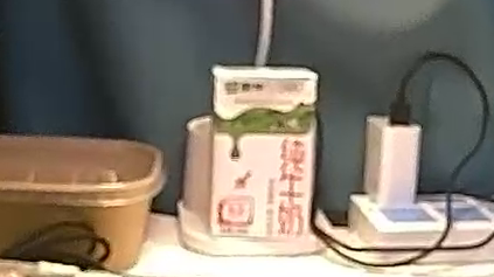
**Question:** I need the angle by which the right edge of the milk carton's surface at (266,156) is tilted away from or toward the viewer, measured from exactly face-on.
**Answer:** away from the viewer by 5°

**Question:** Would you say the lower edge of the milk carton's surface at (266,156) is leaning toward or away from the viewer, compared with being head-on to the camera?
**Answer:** away from the viewer

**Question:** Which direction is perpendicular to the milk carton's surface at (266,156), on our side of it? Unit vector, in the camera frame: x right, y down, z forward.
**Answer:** [0.06, 0.19, -0.98]

